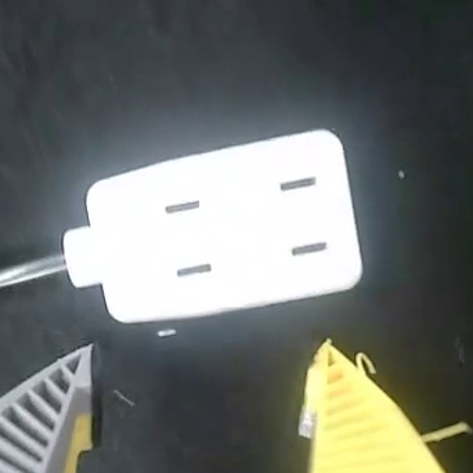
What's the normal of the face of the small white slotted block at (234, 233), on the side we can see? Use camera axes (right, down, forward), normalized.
(0.00, -0.05, -1.00)
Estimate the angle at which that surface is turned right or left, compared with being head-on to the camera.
0 deg.
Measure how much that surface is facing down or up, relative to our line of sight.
3 deg up.
